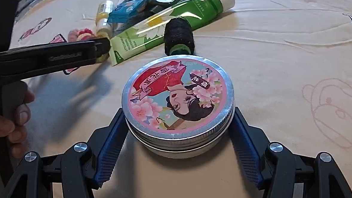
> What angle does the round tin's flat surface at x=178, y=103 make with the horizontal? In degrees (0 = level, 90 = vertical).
5°.
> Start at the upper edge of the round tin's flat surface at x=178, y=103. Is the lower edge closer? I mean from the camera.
Yep.
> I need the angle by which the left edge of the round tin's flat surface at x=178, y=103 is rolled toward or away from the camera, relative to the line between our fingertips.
Away from the camera by 6°.
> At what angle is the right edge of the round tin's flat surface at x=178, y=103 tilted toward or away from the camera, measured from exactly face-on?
Toward the camera by 7°.
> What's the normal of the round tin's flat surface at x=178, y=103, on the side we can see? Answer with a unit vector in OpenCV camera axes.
x=-0.11, y=-0.61, z=-0.78
